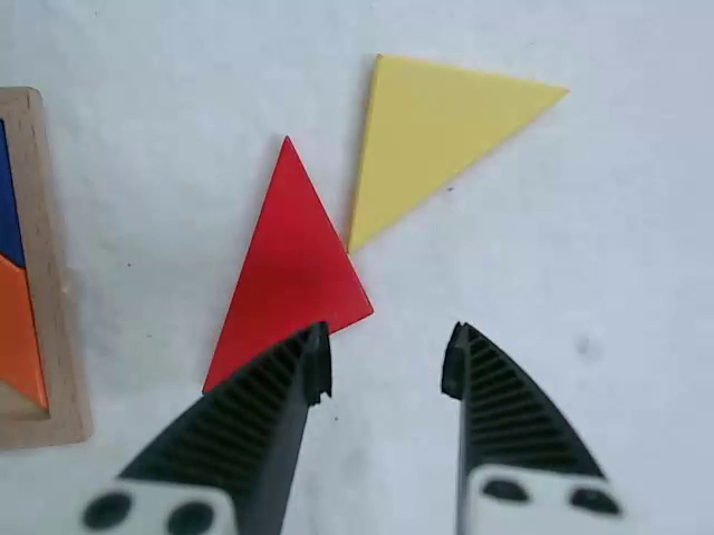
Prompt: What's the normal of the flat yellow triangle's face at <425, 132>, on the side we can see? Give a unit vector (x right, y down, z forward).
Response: x=0.04, y=0.08, z=-1.00

